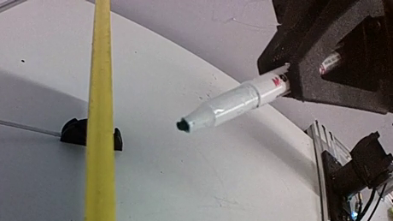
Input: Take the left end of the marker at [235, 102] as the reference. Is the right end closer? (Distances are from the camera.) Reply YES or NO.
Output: NO
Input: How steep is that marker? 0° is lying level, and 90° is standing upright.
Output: 20 degrees
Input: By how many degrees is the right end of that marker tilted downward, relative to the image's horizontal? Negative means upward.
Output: -25
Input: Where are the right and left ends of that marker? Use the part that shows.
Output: [293, 76] and [178, 129]
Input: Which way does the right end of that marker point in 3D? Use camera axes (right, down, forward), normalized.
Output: [0.77, -0.36, 0.53]
